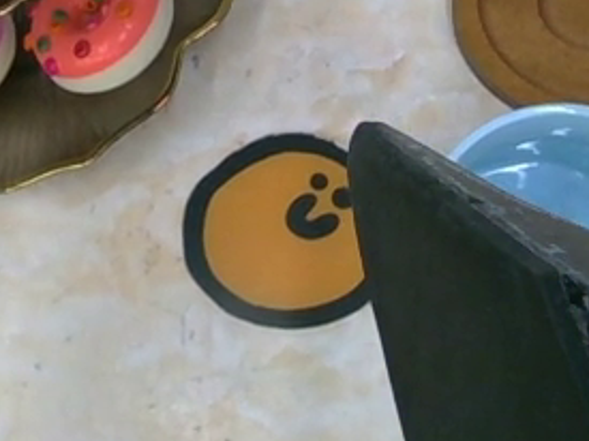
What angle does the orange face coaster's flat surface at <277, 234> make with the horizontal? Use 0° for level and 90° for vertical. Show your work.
Normal (right, down, forward): x=-0.08, y=-0.20, z=-0.98
Up: x=-0.08, y=-0.20, z=-0.98
Result: 0°
